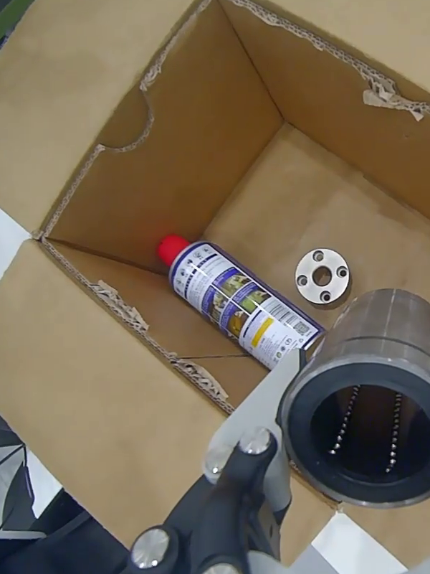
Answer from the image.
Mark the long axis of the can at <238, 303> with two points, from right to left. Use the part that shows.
<302, 358> and <163, 238>
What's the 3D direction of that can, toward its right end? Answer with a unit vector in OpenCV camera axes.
x=0.63, y=0.58, z=-0.52
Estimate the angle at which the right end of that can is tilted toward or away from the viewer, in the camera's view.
29 degrees toward
